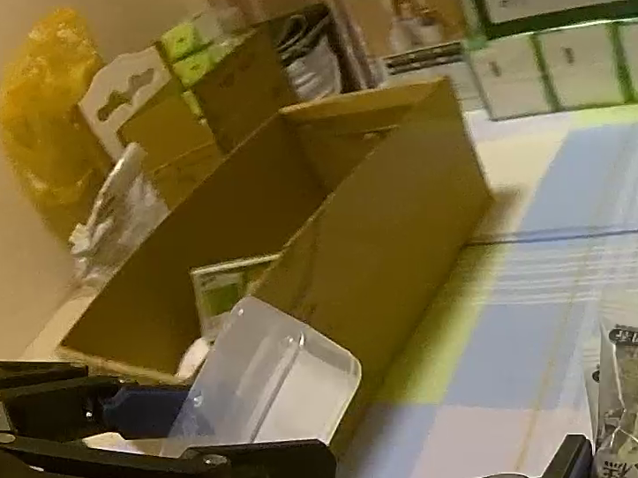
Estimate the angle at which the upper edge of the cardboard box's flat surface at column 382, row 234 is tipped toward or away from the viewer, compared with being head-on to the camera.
1° away from the viewer
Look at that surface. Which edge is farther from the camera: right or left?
The right edge
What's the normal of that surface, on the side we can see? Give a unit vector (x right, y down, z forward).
[0.72, -0.02, -0.70]
